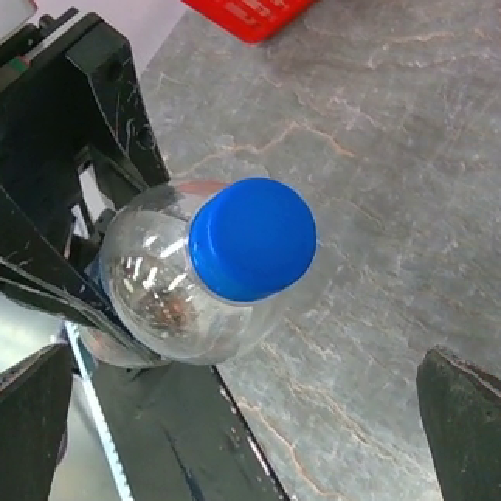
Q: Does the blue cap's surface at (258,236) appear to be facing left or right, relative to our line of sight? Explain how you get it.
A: Normal (right, down, forward): (0.22, -0.22, -0.95)
Result: Right.
